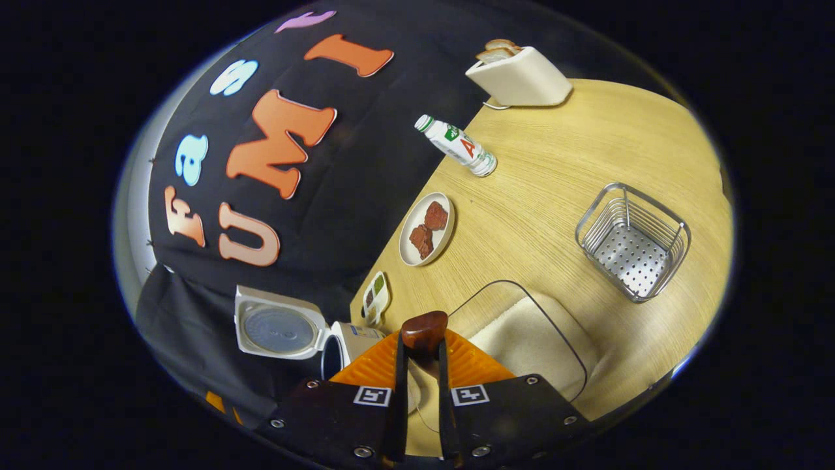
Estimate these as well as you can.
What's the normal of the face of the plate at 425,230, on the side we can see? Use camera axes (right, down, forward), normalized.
(-0.83, -0.31, -0.46)
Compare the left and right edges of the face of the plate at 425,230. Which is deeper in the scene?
the left edge
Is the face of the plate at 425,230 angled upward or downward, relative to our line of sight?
upward
